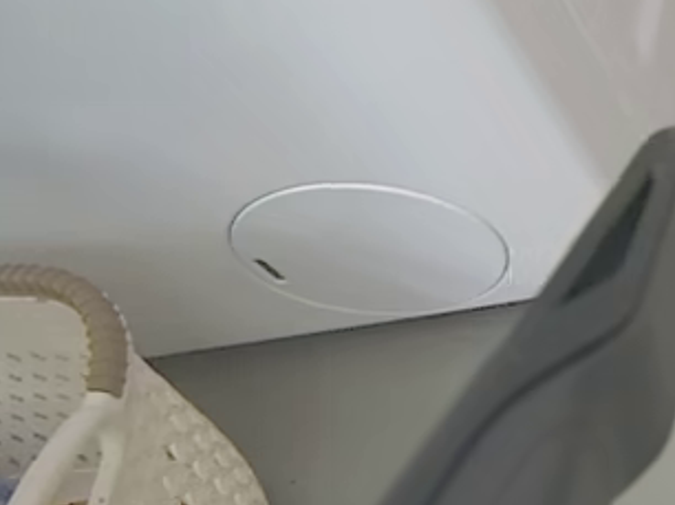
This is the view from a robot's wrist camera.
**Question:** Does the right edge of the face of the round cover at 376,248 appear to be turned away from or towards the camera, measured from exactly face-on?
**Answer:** Towards the camera.

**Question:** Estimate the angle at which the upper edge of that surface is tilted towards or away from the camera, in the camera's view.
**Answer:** Towards the camera by 61°.

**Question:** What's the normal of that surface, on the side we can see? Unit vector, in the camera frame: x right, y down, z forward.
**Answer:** (-0.18, 0.86, -0.47)

